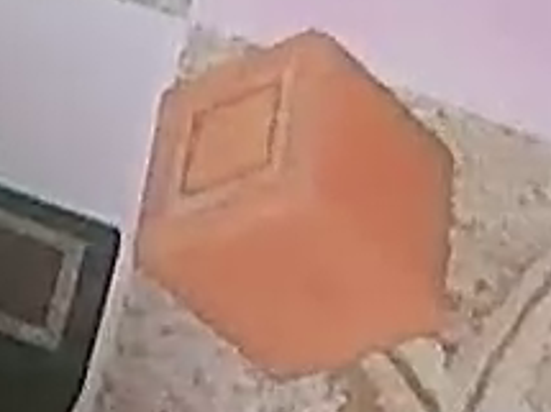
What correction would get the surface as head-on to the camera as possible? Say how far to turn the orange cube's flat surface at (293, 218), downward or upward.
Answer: Turn it downward by 13°
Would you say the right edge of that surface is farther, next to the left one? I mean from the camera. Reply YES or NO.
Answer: YES
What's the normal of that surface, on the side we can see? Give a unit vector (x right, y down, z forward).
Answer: [0.25, -0.22, -0.94]
